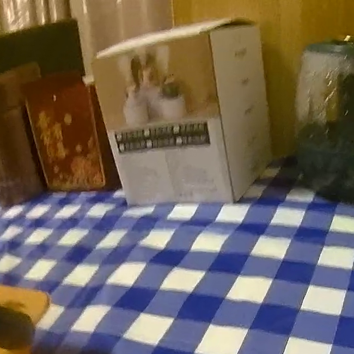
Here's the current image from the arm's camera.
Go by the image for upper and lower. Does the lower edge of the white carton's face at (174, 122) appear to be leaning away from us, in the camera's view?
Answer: Yes
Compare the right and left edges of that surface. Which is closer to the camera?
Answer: Right
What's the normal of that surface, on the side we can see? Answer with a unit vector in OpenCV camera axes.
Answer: x=-0.45, y=0.38, z=-0.81
